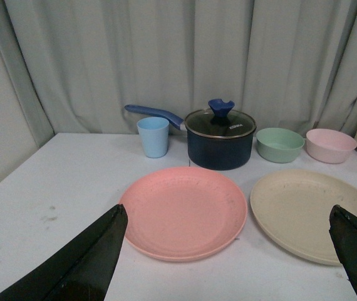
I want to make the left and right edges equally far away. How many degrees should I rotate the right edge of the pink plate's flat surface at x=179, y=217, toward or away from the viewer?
Turn it away from the viewer by 2°

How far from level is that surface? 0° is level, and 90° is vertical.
1°

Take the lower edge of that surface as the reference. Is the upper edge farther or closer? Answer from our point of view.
Farther

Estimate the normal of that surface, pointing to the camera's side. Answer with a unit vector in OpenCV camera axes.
[-0.02, -0.86, -0.50]

